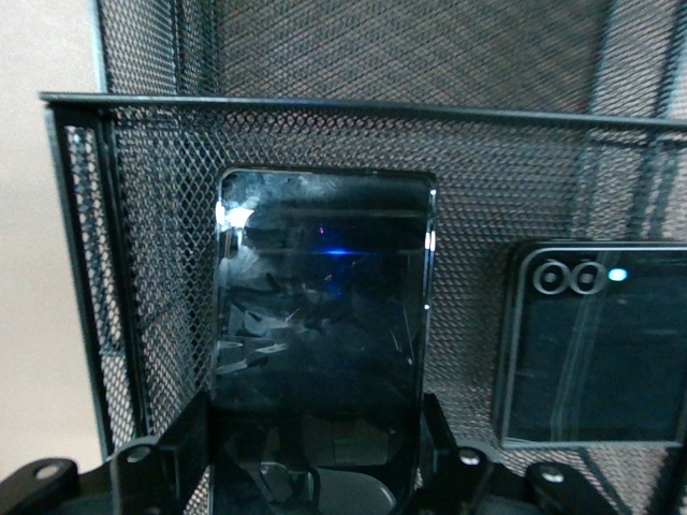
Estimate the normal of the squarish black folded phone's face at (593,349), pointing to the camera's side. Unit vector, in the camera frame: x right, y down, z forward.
[0.00, 0.25, -0.97]

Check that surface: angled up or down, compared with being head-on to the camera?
Down

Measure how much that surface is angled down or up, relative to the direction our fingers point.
Down by 8 degrees

